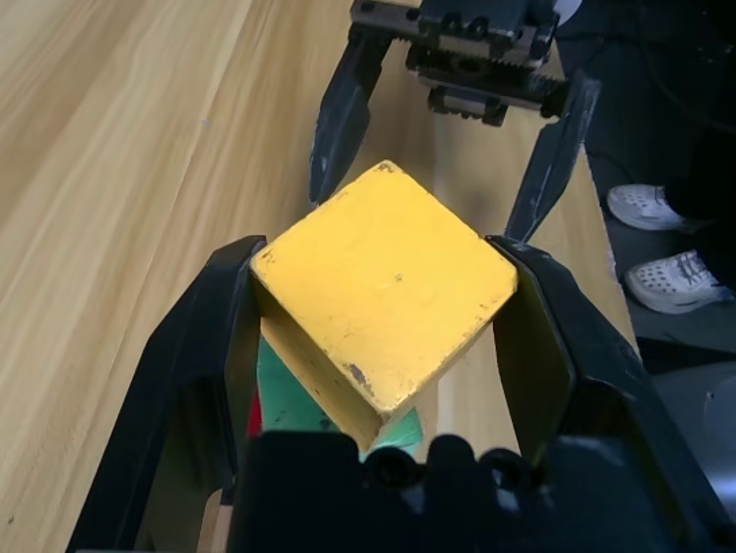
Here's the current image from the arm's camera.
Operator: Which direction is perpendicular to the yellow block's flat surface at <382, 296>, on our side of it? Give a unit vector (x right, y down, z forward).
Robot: x=0.07, y=-0.45, z=-0.89
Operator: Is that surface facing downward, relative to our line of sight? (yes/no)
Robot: no
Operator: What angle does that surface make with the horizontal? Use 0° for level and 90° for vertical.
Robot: 6°
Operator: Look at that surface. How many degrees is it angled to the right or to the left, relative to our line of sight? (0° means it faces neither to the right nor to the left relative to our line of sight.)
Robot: 6° right
